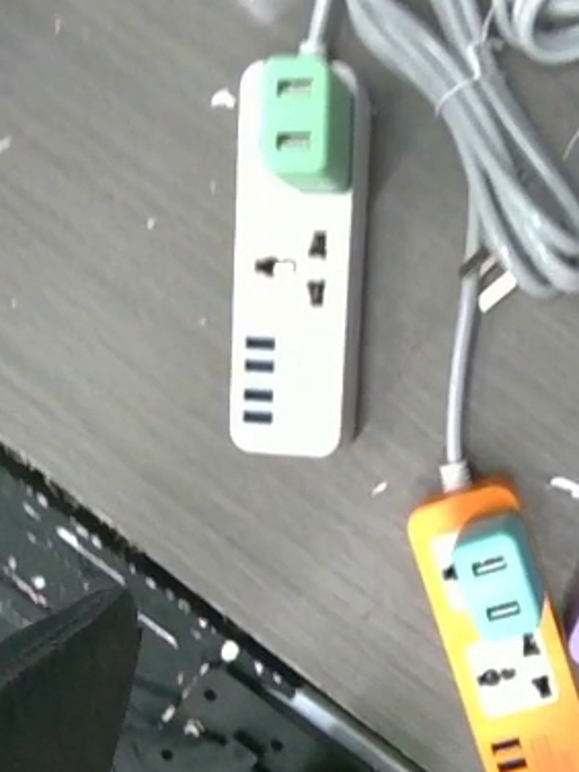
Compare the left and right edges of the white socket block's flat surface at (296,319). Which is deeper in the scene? Left
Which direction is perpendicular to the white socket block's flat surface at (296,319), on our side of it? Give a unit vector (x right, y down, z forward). (-0.26, 0.03, -0.97)
